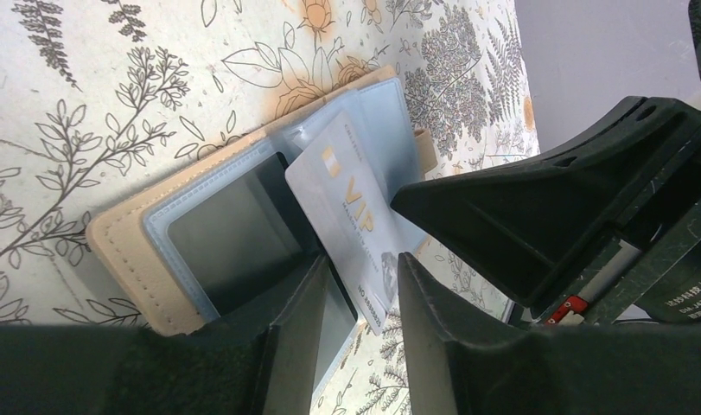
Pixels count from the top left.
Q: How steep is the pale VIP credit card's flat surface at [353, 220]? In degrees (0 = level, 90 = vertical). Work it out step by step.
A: Normal (right, down, forward): [0.84, -0.06, -0.54]
Up: [0.76, -0.04, -0.65]
Result: 8 degrees
